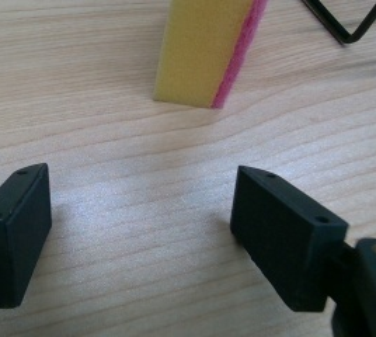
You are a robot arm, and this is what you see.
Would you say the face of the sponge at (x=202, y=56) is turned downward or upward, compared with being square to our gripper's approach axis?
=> Down.
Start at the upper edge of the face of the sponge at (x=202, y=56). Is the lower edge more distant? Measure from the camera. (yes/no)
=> Yes.
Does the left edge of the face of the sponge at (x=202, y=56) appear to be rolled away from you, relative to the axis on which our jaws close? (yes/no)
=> Yes.
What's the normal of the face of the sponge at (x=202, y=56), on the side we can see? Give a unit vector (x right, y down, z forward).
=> [-0.09, 0.83, -0.55]
